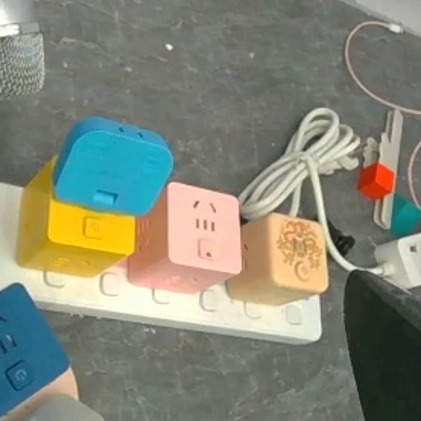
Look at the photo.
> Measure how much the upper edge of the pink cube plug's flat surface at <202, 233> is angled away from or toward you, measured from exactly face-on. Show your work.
Normal (right, down, forward): x=0.54, y=-0.35, z=-0.77
Result: 22° away
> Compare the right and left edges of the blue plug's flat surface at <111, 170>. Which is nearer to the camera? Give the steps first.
Normal (right, down, forward): x=0.28, y=0.62, z=-0.73
Result: left
